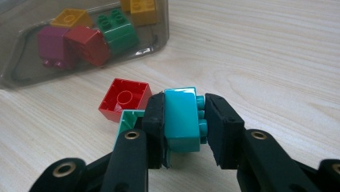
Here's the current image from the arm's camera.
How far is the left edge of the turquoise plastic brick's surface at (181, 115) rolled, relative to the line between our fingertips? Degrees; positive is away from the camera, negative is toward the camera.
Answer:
6
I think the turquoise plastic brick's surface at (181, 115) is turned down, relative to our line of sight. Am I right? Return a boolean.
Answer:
false
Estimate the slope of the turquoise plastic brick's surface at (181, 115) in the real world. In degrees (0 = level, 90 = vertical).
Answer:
3 deg
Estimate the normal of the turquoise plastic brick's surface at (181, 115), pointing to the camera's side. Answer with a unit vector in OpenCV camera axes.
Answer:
[-0.09, -0.51, -0.86]
